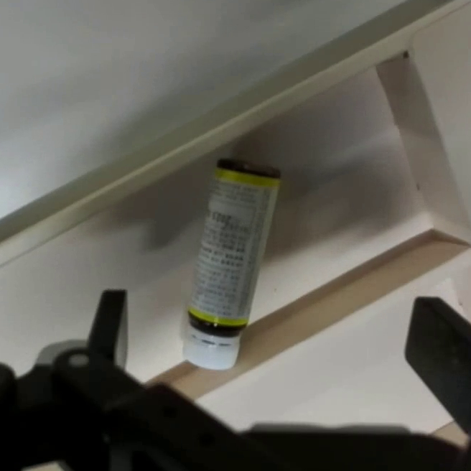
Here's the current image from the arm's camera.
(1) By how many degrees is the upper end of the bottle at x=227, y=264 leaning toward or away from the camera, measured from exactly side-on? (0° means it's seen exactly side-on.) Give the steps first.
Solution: Ends: upper x=244, y=160; lower x=209, y=368
Axis, lower to upper (right, down, forward): x=0.16, y=-0.97, z=-0.15
Result: 13 degrees toward
